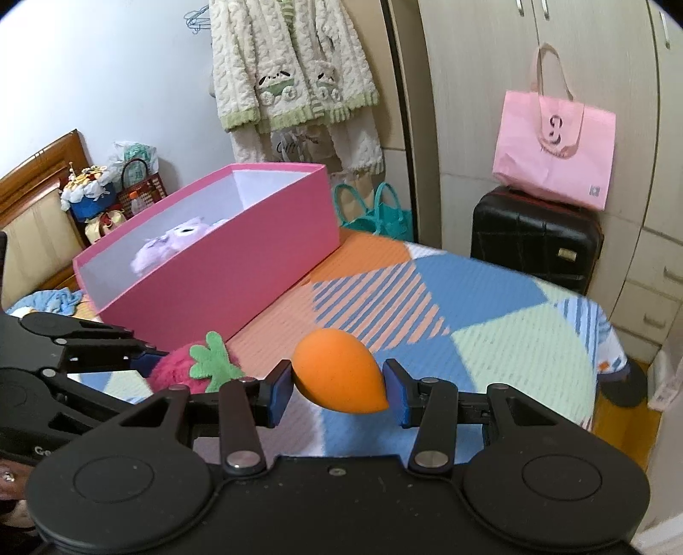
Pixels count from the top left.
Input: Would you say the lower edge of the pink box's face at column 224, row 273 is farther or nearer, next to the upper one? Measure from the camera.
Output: Farther
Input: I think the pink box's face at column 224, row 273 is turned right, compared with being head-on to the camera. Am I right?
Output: Yes
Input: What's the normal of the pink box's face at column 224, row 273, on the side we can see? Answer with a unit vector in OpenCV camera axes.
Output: [0.78, 0.27, -0.56]
